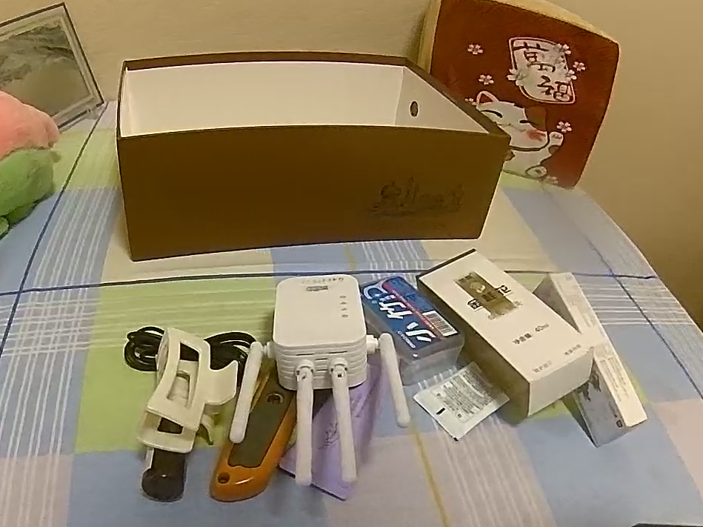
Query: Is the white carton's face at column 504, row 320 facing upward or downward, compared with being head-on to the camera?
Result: Upward
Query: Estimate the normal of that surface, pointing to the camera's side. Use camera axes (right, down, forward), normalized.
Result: [-0.21, -0.80, -0.56]
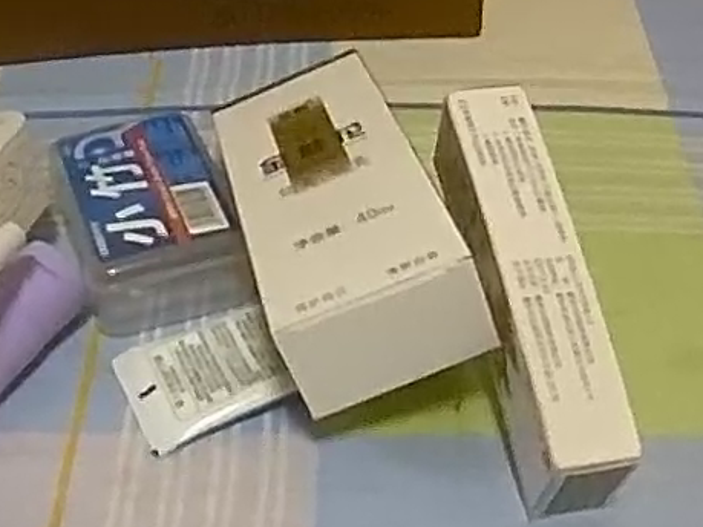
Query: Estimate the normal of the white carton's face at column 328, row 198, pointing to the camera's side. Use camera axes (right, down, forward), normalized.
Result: [-0.32, -0.75, -0.58]
